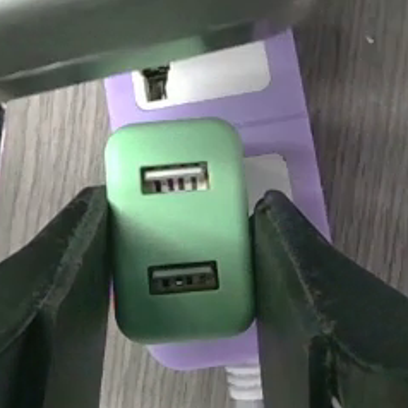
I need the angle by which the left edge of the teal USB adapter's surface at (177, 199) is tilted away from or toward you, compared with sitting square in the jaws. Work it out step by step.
Normal (right, down, forward): x=-0.01, y=-0.01, z=-1.00
Line between the fingertips: x=1.00, y=0.00, z=0.02
Result: away by 2 deg
